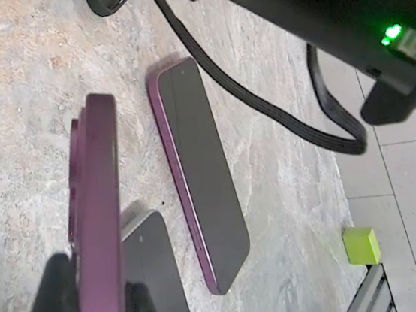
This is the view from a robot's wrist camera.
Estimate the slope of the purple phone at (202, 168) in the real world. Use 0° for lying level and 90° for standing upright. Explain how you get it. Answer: Ends: upper (170, 63); lower (238, 290)
Axis, lower to upper (right, down, forward): [-0.28, -0.92, -0.27]
Up: [0.89, -0.16, -0.43]
Result: 1°
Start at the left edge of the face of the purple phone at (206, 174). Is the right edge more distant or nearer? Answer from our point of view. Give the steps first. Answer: Normal (right, down, forward): [0.88, -0.13, -0.45]
Result: more distant
